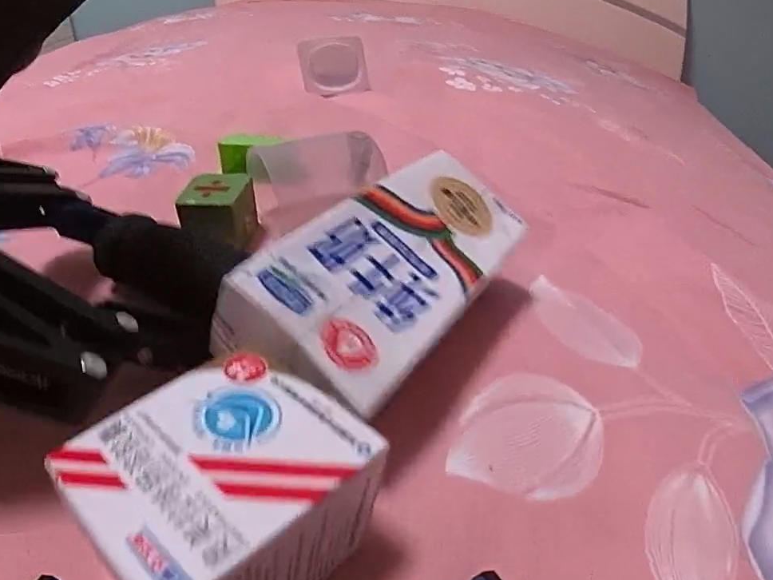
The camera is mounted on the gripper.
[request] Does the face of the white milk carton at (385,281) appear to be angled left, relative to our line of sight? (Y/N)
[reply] N
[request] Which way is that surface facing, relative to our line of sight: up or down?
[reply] up
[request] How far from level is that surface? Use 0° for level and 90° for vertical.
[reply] 23 degrees
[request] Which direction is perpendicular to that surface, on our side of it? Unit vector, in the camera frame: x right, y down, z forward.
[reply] x=0.43, y=-0.57, z=-0.70
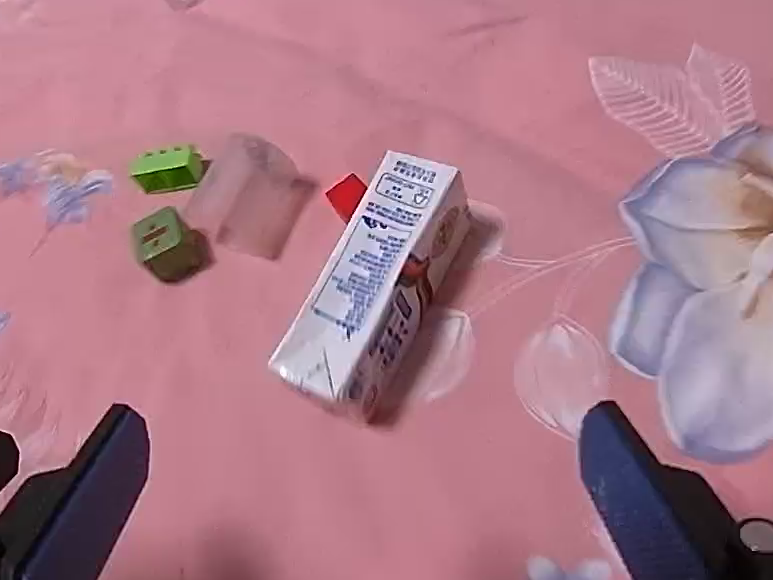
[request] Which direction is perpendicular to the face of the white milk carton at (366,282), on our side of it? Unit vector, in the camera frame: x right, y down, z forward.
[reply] x=-0.26, y=-0.41, z=-0.87
